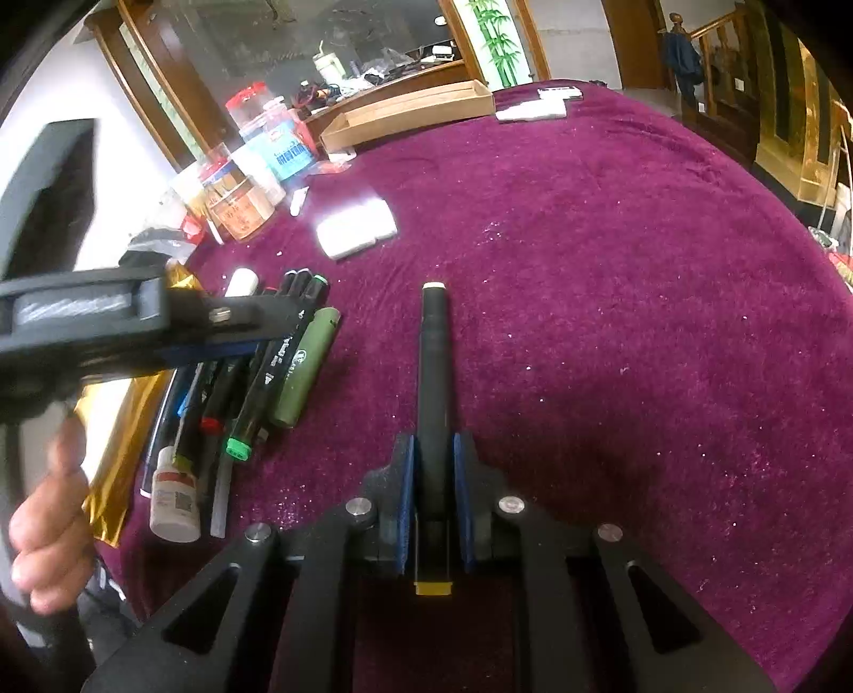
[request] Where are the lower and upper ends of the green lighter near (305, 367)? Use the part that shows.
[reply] (281, 427) and (332, 307)
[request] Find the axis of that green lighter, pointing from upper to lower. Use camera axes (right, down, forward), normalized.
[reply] [-0.19, 0.80, -0.57]
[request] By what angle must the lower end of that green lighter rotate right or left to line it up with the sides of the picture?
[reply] turn it 23° right
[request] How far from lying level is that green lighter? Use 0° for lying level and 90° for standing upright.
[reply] 0°
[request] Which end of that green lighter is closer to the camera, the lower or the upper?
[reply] the lower end
